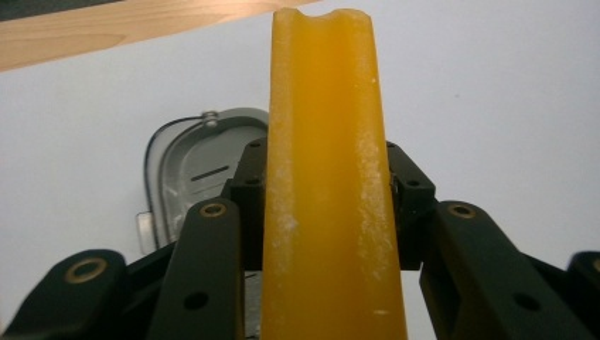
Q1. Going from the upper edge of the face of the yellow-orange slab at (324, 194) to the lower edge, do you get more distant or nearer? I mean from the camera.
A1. nearer

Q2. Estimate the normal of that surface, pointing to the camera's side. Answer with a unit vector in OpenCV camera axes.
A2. [0.00, -0.35, -0.94]

